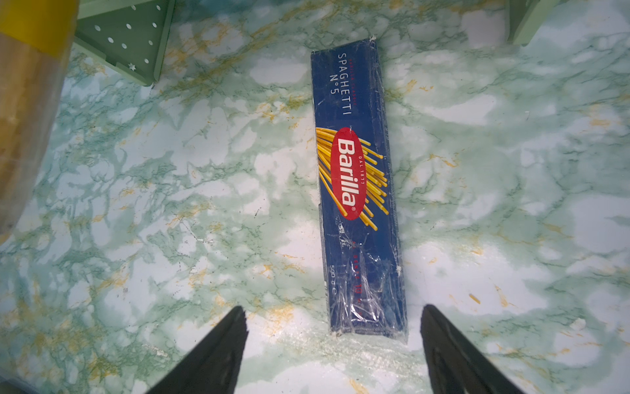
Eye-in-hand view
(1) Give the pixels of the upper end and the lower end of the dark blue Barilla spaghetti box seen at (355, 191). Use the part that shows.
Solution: (344, 43) and (367, 342)
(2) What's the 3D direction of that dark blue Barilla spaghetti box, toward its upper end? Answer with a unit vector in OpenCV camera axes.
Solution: (-0.04, -0.98, 0.19)
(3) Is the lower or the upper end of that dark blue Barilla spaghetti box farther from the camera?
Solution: upper
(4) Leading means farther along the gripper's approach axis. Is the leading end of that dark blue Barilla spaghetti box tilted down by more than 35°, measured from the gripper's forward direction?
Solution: no
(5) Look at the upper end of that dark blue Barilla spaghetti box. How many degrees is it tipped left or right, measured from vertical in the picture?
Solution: 4° left
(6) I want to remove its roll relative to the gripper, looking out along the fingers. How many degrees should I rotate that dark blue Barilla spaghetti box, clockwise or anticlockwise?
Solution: turn it 4° clockwise
